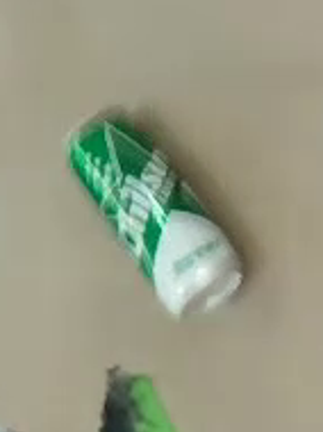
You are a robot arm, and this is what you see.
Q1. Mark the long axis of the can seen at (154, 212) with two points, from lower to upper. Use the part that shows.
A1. (218, 306) and (88, 120)

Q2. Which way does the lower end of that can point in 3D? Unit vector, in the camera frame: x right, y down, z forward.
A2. x=0.54, y=0.75, z=-0.38

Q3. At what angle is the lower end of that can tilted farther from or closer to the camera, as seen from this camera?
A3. closer to the camera by 23 degrees

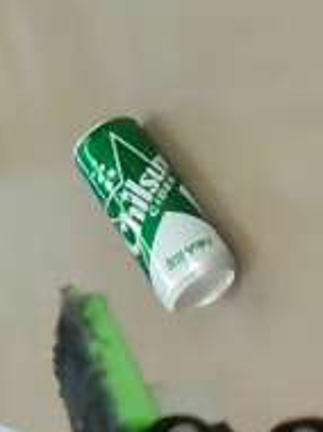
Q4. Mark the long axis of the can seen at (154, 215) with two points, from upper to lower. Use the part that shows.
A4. (99, 126) and (207, 305)

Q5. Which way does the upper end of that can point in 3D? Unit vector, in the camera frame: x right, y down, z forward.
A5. x=-0.47, y=-0.75, z=0.46

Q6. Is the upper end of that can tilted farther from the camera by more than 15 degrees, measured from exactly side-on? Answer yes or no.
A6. yes

